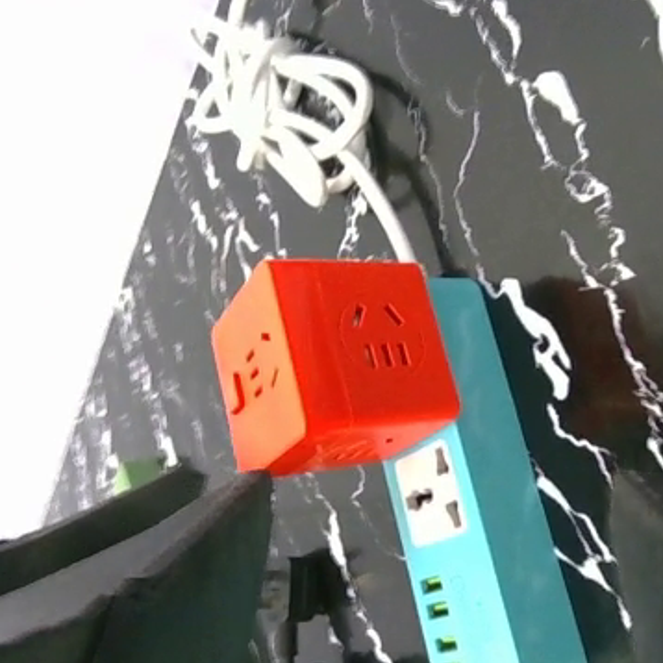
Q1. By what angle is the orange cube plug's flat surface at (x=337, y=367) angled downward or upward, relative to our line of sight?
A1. upward by 21°

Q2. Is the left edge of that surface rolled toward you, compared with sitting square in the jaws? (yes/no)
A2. yes

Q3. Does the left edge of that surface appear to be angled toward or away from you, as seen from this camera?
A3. toward me

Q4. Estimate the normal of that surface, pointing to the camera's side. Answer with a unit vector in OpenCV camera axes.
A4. x=0.39, y=-0.38, z=-0.84

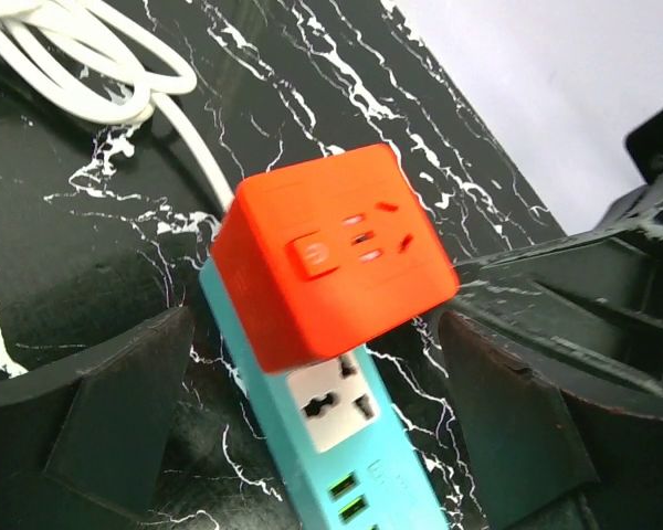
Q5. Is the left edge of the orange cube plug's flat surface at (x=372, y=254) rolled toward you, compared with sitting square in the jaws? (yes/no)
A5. yes

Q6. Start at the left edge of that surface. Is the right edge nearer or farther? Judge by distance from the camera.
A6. farther

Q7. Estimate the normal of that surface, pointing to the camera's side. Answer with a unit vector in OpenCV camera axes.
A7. x=0.38, y=-0.28, z=-0.88

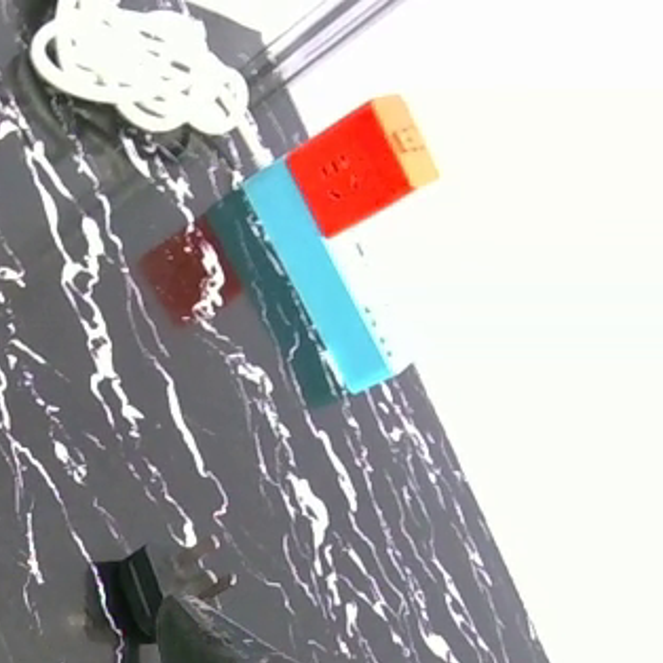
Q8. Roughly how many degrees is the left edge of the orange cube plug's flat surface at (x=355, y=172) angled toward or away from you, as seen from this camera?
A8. away from me by 20°

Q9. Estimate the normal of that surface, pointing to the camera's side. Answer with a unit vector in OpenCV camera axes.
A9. x=-0.37, y=0.18, z=-0.91

